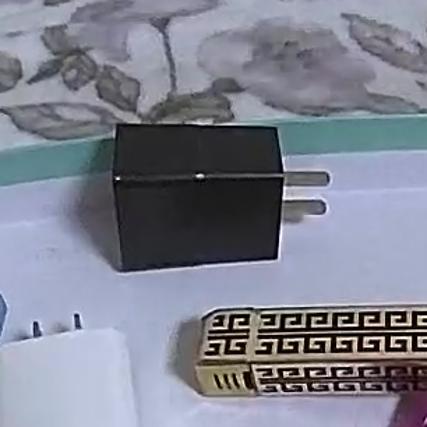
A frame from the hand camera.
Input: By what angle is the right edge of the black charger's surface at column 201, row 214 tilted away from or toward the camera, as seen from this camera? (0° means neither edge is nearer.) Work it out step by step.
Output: Normal (right, down, forward): x=0.06, y=0.66, z=-0.75
Result: away by 4°
